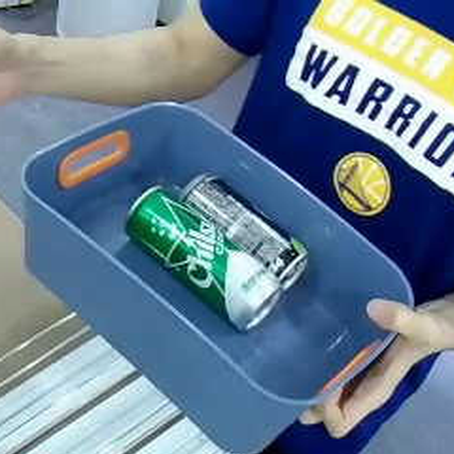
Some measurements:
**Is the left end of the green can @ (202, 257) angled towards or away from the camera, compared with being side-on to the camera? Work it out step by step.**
Ends: left (138, 201); right (265, 316)
Axis, right to left (right, down, forward): (-0.72, -0.63, 0.30)
Result: Away from the camera.

